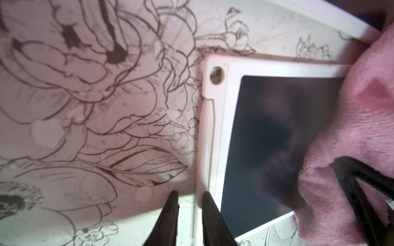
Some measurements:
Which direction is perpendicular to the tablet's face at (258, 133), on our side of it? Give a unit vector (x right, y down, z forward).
[0.35, 0.38, -0.86]
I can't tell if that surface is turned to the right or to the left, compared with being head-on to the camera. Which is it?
right
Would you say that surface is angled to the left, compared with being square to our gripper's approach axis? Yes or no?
no
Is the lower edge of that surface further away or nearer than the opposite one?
further away
